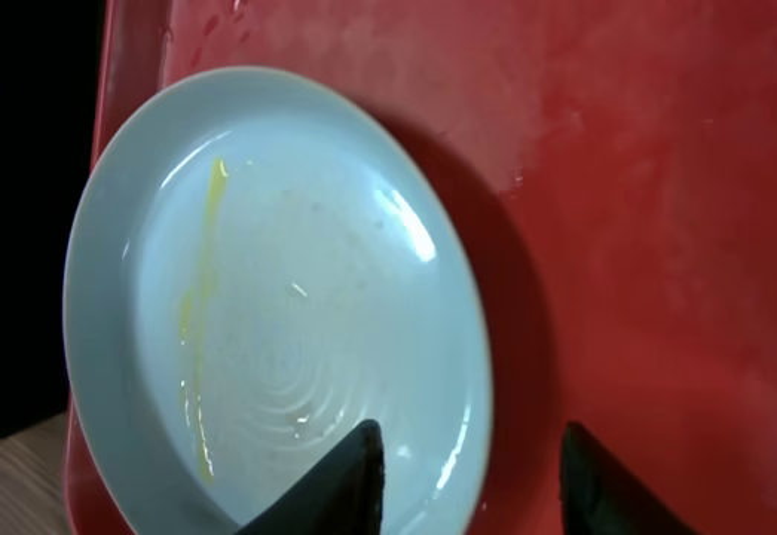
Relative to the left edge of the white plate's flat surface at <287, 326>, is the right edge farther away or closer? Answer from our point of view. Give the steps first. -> Normal (right, down, forward): x=-0.54, y=0.08, z=-0.84
Result: Closer.
